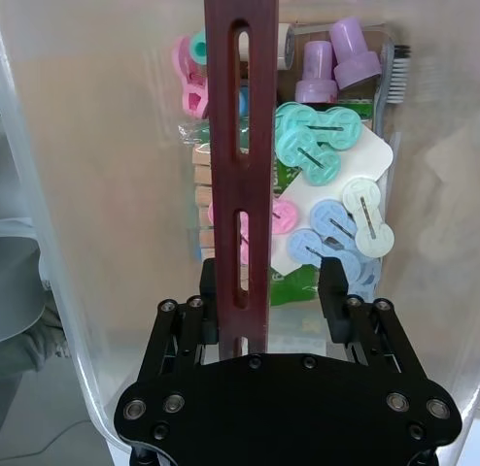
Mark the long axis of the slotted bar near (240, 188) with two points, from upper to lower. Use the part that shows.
(237, 0) and (242, 358)

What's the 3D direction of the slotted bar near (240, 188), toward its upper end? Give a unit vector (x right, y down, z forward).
x=-0.01, y=-0.90, z=-0.43

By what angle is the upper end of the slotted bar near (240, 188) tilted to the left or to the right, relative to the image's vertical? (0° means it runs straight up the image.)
Left by 1°.

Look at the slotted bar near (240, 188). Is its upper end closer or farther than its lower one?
Closer.

